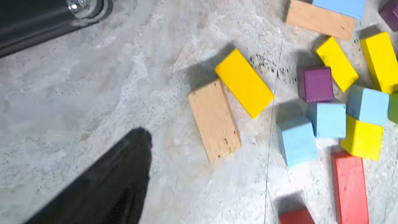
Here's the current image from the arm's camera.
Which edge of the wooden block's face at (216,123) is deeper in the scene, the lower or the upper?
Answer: lower
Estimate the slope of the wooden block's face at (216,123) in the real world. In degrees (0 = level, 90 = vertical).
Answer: 1°
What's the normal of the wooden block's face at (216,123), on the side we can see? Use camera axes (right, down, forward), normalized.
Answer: x=-0.09, y=0.20, z=-0.97
